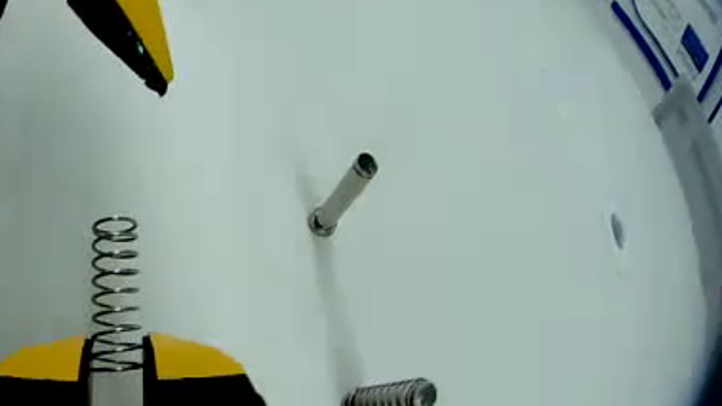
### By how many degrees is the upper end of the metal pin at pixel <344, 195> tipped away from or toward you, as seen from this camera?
52 degrees toward

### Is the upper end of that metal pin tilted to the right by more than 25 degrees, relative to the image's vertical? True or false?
true

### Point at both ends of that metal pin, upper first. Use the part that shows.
<373, 157> and <314, 232>

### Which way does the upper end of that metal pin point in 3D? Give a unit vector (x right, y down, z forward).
[0.43, -0.47, -0.77]

